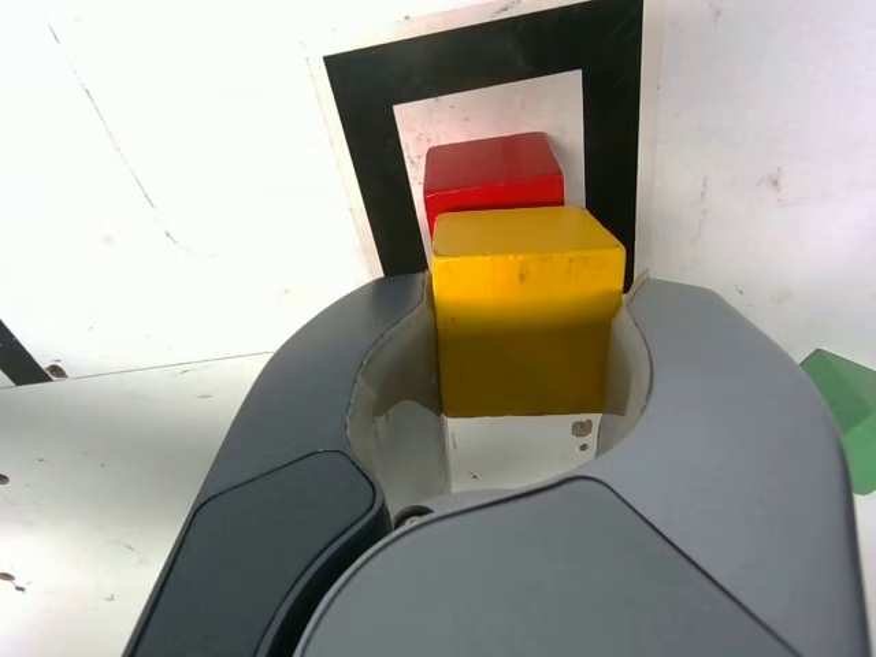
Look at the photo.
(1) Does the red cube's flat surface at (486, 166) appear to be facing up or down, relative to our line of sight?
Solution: Up
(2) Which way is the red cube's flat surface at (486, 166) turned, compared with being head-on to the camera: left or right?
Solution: Left
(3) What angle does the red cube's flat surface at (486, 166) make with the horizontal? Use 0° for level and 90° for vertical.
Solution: 89 deg
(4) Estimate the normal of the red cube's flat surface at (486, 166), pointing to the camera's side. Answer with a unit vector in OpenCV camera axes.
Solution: [-0.12, -0.81, -0.58]
